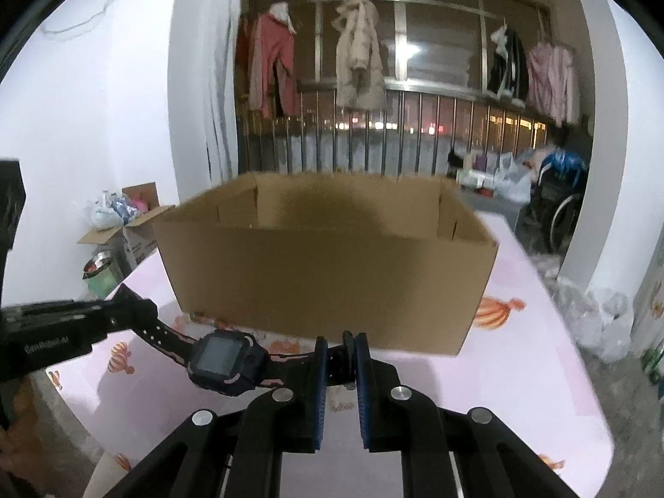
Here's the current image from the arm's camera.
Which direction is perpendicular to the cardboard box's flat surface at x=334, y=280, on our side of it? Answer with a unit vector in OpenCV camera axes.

(-0.22, 0.48, -0.85)

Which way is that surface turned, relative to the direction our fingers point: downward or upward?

downward

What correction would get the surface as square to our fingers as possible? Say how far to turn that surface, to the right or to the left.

turn it 13° to the right

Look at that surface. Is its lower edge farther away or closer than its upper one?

farther away

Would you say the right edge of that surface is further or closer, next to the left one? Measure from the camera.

closer

